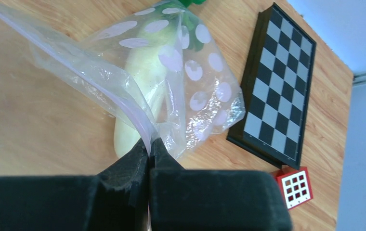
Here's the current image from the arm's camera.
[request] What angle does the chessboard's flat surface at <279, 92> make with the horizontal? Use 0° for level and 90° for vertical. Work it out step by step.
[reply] Normal (right, down, forward): x=0.53, y=-0.14, z=-0.84
Up: x=0.53, y=-0.14, z=-0.84
Result: 0 degrees
